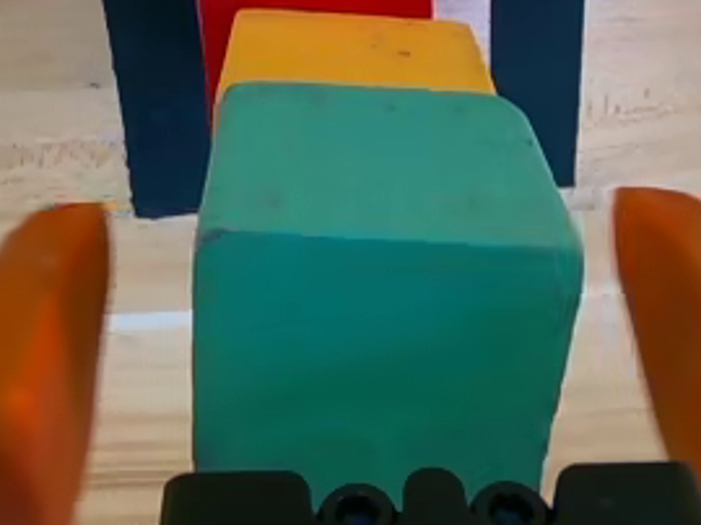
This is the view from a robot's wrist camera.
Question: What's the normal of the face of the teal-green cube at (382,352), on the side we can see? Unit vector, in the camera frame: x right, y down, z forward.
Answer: [0.02, 0.51, -0.86]

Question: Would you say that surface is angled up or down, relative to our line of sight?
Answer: Down

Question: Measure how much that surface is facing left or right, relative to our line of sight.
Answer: Right by 3 degrees

